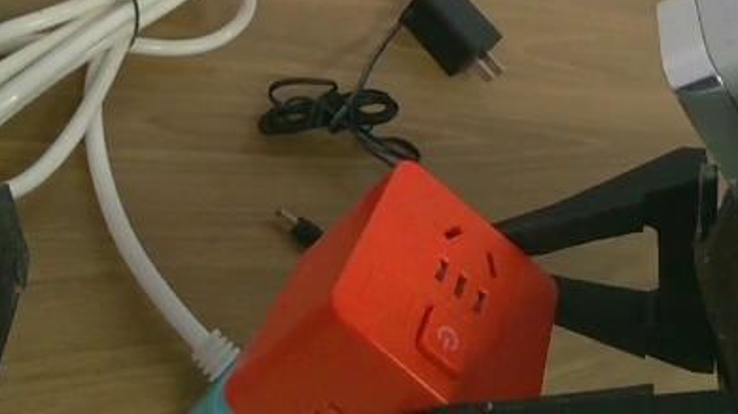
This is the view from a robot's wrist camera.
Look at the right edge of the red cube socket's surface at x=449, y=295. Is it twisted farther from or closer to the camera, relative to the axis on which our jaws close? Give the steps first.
Normal (right, down, forward): (0.54, -0.48, -0.69)
Line between the fingertips: (1.00, -0.01, 0.01)
Result: Farther.
